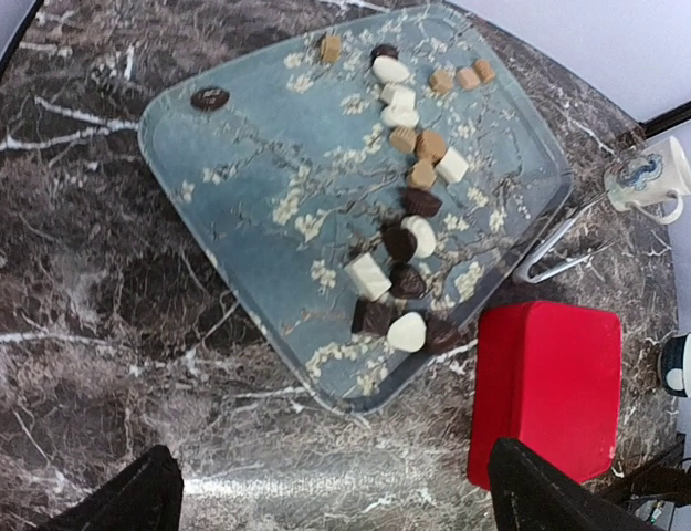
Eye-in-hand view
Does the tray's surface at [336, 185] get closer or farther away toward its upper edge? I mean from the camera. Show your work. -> Normal (right, down, forward): [0.37, -0.18, -0.91]
Result: farther away
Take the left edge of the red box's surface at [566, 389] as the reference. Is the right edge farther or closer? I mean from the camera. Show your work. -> Normal (right, down, forward): [0.37, -0.19, -0.91]
Result: farther
